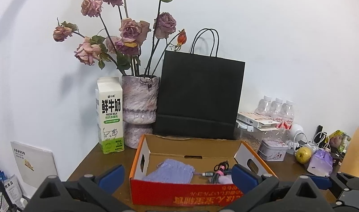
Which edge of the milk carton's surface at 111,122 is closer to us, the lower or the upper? upper
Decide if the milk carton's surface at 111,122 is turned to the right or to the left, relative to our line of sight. right
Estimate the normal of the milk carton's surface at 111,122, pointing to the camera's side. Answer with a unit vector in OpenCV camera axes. [0.60, 0.22, -0.77]
